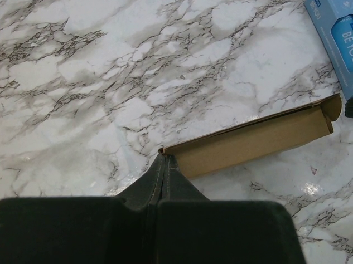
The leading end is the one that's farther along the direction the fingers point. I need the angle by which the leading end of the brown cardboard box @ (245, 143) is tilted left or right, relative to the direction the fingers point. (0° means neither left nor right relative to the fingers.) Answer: 73 degrees right
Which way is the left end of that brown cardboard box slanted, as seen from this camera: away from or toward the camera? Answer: Toward
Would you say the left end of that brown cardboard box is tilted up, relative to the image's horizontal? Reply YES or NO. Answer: NO
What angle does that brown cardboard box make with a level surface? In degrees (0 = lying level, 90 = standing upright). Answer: 1 degree
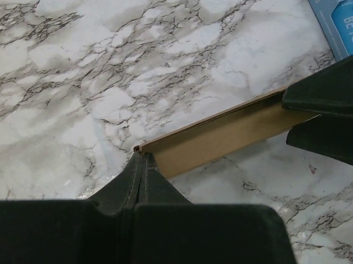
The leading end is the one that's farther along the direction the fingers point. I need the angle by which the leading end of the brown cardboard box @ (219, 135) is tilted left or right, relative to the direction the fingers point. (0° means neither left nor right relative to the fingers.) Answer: 71 degrees right
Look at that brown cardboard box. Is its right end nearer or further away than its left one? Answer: Further away
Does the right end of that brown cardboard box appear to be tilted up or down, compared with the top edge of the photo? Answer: Up
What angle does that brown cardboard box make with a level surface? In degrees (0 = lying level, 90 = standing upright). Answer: 7 degrees
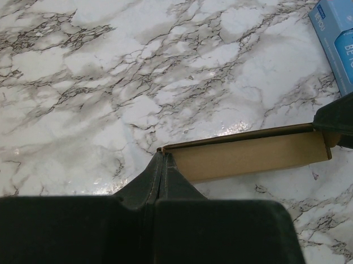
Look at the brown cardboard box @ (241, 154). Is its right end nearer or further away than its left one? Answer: Further away
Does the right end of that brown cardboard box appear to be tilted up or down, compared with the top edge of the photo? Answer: Up
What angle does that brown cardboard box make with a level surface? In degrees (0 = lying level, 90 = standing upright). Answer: 2 degrees
